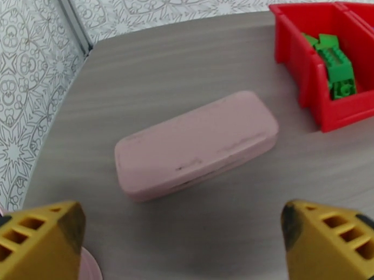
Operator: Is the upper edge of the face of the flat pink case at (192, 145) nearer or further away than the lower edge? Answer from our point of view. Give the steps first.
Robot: Normal (right, down, forward): x=-0.19, y=-0.55, z=-0.81
Result: further away
